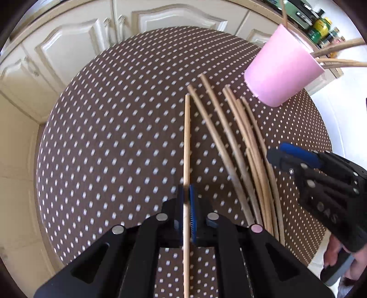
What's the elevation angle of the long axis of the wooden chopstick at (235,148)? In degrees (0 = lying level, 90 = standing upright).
0°
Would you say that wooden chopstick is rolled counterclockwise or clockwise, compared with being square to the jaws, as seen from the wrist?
counterclockwise
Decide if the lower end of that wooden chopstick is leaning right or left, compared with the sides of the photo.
right
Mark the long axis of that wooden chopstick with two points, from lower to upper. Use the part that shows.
(260,225) and (200,74)
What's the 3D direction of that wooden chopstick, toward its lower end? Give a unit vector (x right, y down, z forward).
[0.34, 0.93, -0.17]
